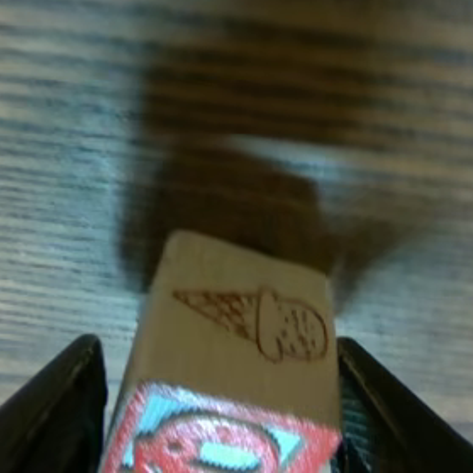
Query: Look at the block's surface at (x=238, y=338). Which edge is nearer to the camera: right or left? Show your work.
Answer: Normal (right, down, forward): x=0.31, y=-0.70, z=-0.64
Result: left
